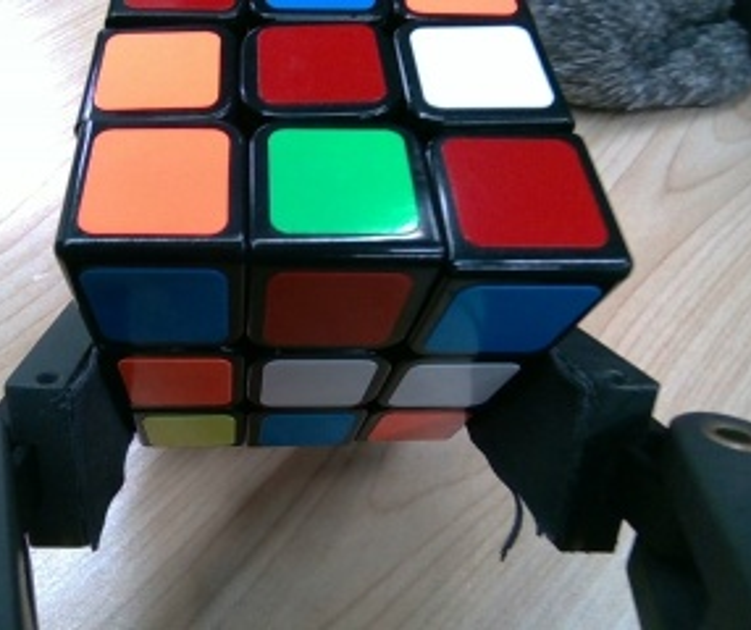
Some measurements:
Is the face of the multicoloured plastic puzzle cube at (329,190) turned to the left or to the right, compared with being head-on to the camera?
To the right

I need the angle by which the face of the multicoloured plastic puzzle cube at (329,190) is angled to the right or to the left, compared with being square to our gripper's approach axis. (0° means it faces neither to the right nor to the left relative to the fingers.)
To the right by 1°

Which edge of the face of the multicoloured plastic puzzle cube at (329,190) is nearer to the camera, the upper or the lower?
The lower edge

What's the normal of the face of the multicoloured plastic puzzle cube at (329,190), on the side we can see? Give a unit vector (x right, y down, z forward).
x=0.23, y=-0.41, z=-0.88

